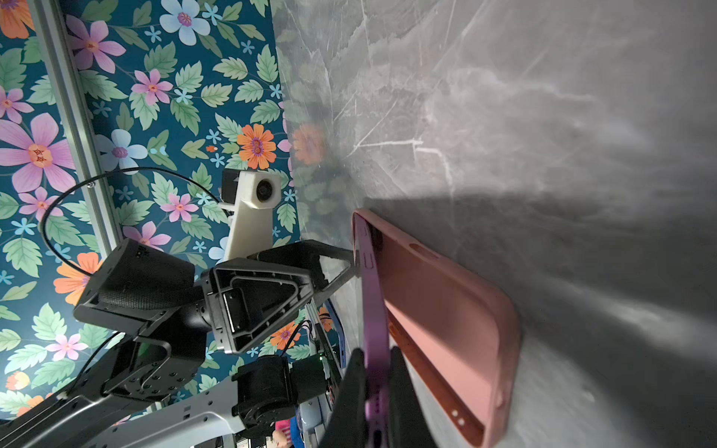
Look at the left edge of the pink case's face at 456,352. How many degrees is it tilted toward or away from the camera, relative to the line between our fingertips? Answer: Away by 63 deg.
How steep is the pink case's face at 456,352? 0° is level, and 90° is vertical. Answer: 3 deg.
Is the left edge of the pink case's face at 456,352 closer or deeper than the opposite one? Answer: Deeper.
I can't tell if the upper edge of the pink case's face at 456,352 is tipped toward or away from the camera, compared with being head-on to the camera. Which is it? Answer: Toward.
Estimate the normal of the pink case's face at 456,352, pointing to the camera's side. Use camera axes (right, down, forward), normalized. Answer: x=-0.91, y=0.20, z=-0.36
